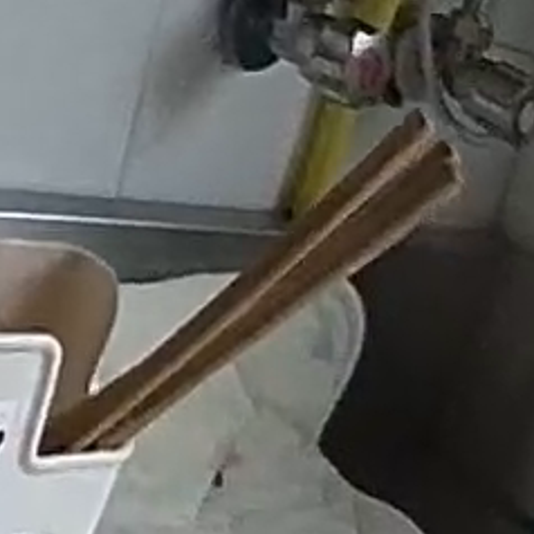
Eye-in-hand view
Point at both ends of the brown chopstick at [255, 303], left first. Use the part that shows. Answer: [51, 457] and [448, 142]
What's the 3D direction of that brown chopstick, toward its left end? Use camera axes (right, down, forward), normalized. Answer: [-0.78, 0.58, 0.23]
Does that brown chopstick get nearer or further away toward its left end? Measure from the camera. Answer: Further away
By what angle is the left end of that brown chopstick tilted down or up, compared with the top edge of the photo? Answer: Down by 39°
